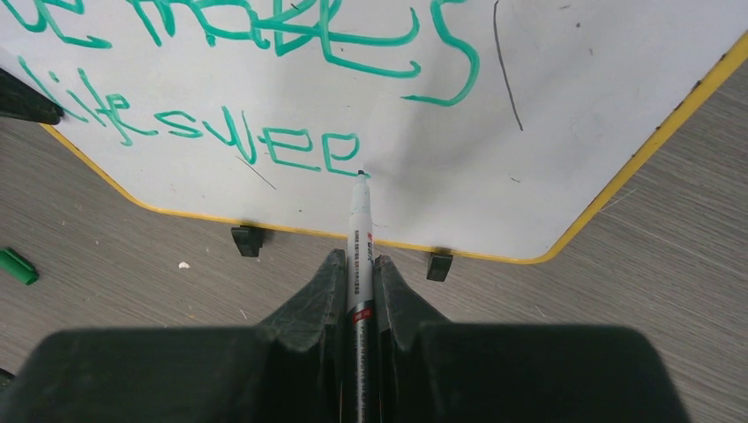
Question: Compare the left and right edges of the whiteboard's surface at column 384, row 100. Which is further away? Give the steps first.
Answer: Normal (right, down, forward): (-0.17, 0.86, -0.48)
Result: left

